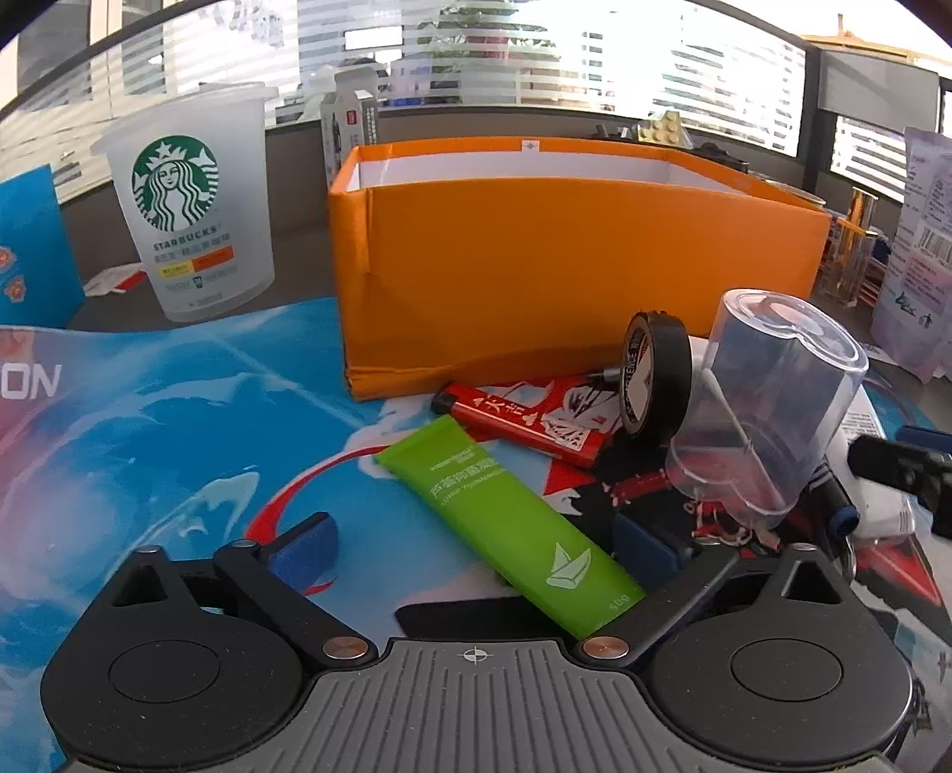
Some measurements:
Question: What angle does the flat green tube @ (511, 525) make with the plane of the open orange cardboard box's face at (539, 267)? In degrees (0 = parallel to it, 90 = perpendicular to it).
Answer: 62 degrees

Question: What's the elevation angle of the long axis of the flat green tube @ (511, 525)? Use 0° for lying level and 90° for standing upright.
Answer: 2 degrees

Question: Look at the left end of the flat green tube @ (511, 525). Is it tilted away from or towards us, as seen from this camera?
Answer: Away

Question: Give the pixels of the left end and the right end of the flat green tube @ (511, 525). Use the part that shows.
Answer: (403, 423) and (621, 623)

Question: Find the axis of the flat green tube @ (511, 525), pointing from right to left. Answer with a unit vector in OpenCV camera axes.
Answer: [-0.62, -0.44, 0.65]

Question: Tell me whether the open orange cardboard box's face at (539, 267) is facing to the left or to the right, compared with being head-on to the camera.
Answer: Right

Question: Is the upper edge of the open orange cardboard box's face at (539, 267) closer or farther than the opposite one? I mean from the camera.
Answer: Closer

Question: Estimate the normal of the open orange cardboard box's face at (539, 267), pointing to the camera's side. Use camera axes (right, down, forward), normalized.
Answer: [0.17, 0.58, -0.80]

